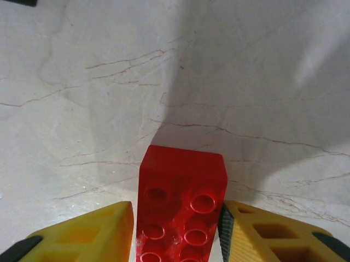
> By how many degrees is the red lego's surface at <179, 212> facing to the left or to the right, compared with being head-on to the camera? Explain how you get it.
Normal (right, down, forward): (-0.03, 0.33, -0.94)
Result: 1° left
